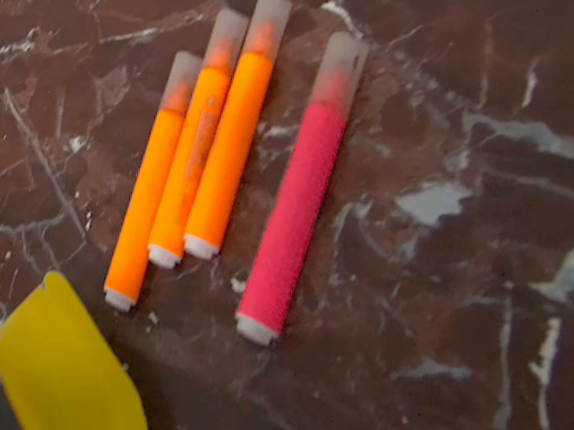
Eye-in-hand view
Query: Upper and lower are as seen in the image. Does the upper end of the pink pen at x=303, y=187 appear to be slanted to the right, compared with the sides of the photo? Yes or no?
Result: Yes.
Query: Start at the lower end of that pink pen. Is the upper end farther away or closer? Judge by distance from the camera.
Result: Farther away.
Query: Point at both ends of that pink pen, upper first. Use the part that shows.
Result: x=354, y=36 and x=252, y=341
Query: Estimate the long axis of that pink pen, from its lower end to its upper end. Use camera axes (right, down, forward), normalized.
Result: x=0.35, y=-0.90, z=0.25
